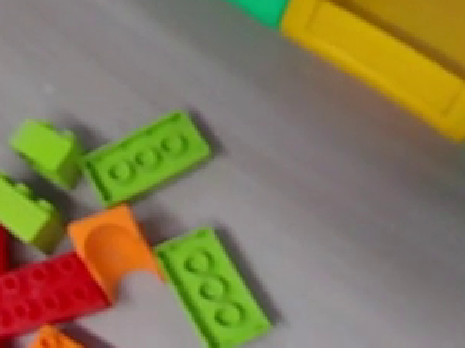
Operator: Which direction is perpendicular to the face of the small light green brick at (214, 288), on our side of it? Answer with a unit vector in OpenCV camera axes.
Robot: (-0.11, -0.33, -0.94)
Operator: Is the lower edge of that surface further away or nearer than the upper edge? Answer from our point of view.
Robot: Nearer
